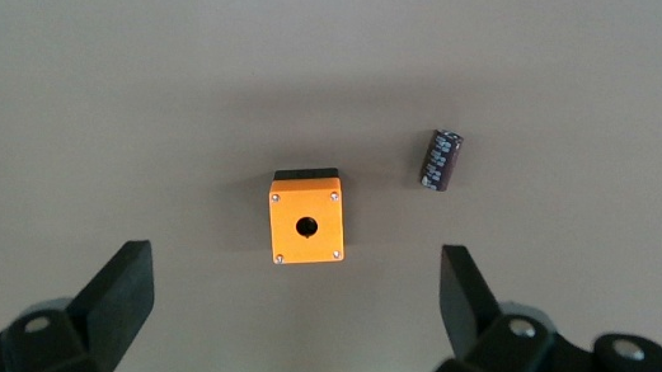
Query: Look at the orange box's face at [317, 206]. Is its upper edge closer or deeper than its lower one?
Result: closer
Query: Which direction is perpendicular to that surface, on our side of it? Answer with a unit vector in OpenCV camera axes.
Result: [0.02, 0.35, -0.94]
